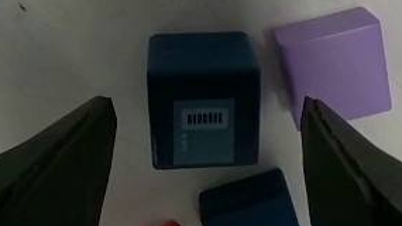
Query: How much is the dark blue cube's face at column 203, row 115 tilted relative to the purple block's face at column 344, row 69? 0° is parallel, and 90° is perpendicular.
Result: 1 degree
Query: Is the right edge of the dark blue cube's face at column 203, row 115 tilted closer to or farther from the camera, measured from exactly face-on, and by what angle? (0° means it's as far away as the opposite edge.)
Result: Farther from the camera by 3 degrees
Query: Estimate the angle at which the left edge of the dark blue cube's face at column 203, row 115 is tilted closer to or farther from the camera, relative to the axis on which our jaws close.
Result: Closer to the camera by 6 degrees
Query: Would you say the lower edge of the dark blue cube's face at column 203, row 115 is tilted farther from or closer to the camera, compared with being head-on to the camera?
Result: Farther from the camera
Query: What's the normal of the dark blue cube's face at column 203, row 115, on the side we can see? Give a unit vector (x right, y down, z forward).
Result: (0.05, 0.45, -0.89)
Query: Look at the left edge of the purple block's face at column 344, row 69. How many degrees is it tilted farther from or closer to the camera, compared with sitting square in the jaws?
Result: Closer to the camera by 5 degrees
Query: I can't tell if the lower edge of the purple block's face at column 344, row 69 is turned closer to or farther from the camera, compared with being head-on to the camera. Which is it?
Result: Farther from the camera
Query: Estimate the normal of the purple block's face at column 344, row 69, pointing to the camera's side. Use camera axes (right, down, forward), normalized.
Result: (0.04, 0.45, -0.89)
